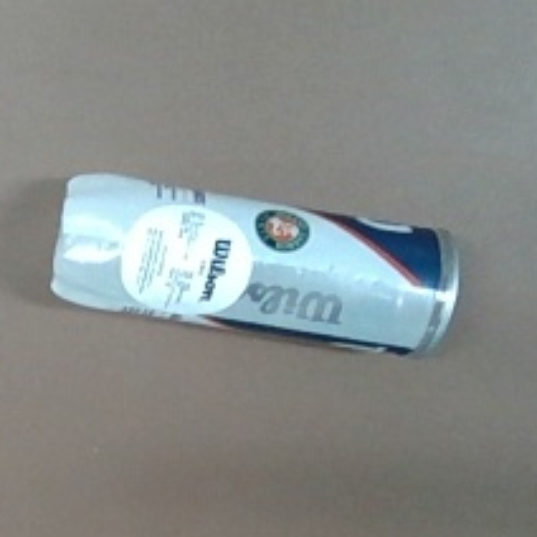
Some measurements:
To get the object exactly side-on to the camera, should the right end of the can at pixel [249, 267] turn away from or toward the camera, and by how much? Turn it toward the camera by 13 degrees
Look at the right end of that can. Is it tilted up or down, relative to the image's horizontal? Down
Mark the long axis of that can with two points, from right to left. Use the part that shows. [455, 304] and [59, 233]
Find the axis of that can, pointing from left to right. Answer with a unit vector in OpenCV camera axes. [0.96, 0.19, 0.23]
